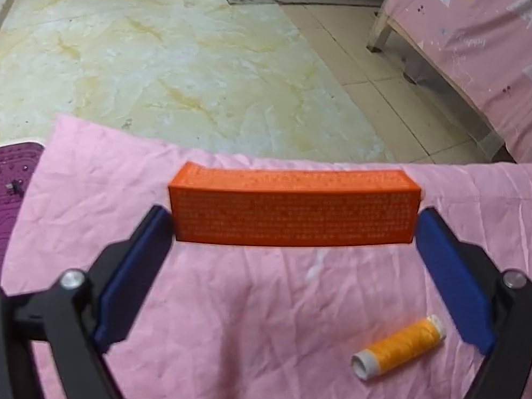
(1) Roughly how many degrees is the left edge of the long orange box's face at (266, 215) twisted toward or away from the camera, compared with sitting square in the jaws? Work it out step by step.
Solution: Normal (right, down, forward): (-0.04, 0.42, -0.91)
Line between the fingertips: (1.00, 0.01, -0.07)
Result: 1 degree toward the camera
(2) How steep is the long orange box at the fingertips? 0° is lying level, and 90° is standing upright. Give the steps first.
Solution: Ends: left (167, 201); right (422, 210)
Axis, right to left (right, down, forward): (-1.00, -0.05, 0.05)
Up: (0.16, -0.50, -0.85)
Result: 10 degrees
